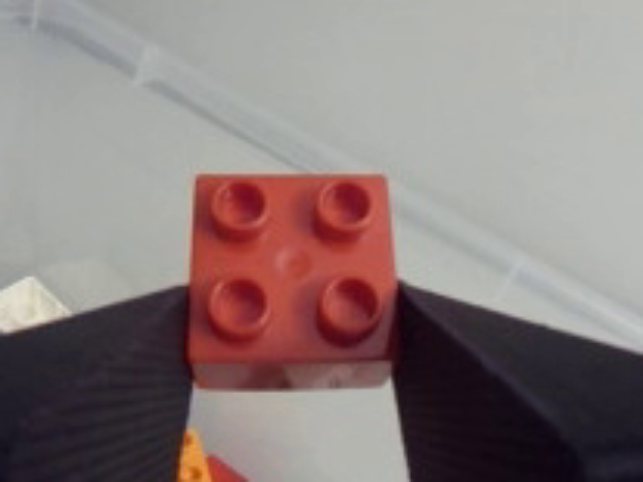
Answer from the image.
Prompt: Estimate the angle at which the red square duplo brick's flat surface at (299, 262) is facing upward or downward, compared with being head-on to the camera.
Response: up by 16°

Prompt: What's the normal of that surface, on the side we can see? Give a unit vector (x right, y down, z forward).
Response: [0.01, -0.31, -0.95]

